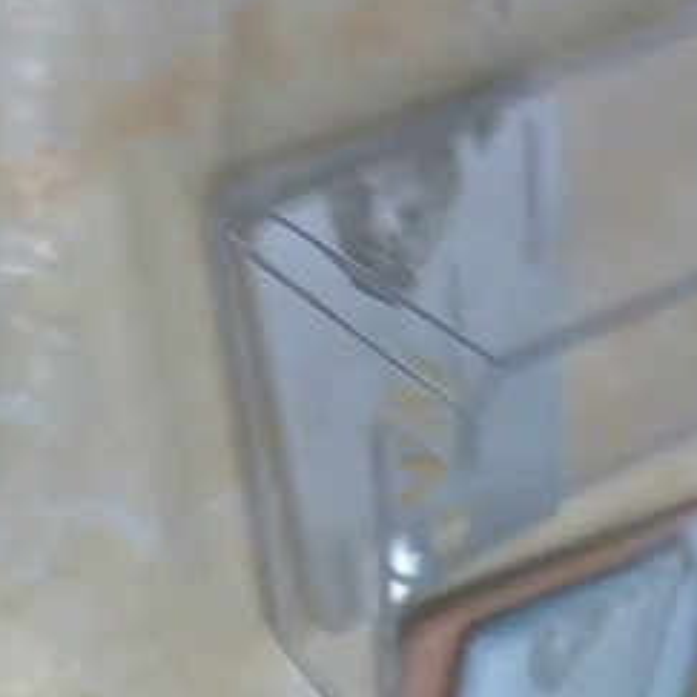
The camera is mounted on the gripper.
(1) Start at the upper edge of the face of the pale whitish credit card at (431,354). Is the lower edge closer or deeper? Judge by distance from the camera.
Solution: Deeper
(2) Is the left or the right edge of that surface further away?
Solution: Right
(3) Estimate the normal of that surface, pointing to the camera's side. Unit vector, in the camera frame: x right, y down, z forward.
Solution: x=0.55, y=0.41, z=-0.73
